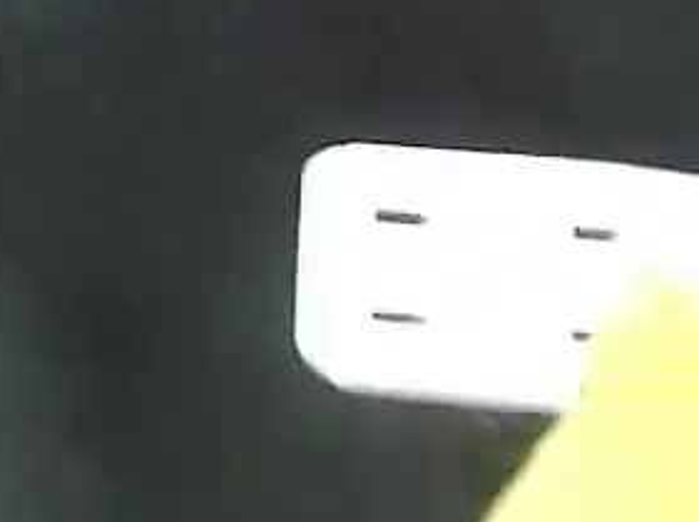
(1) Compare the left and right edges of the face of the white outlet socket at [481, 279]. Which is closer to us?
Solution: The left edge
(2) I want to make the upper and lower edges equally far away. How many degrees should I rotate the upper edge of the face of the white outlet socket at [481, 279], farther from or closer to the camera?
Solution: Turn it 4 deg farther from the camera
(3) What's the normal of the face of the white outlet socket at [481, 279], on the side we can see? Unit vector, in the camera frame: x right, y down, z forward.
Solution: (0.20, 0.06, -0.98)
